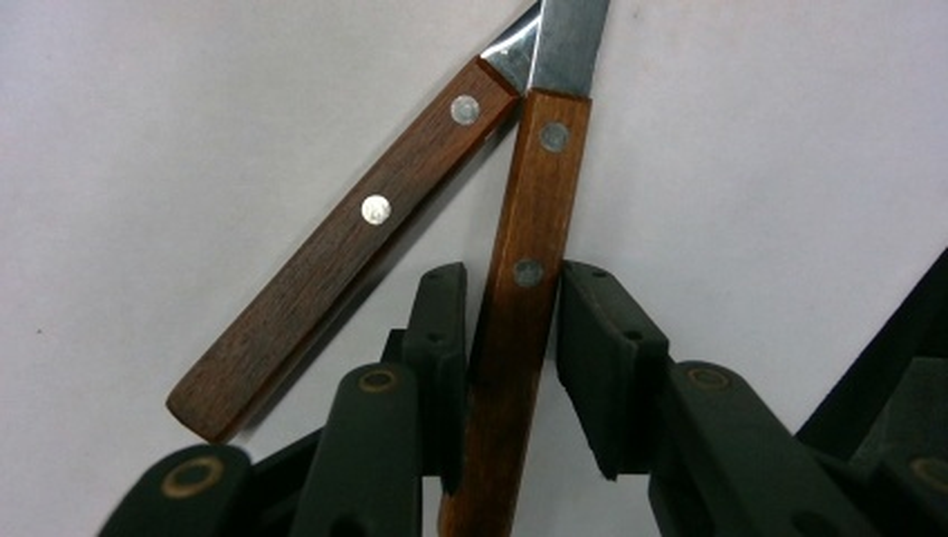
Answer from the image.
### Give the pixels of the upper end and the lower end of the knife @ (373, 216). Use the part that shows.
(547, 16) and (190, 428)

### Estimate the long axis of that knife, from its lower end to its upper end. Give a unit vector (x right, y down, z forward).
x=0.66, y=-0.75, z=-0.03

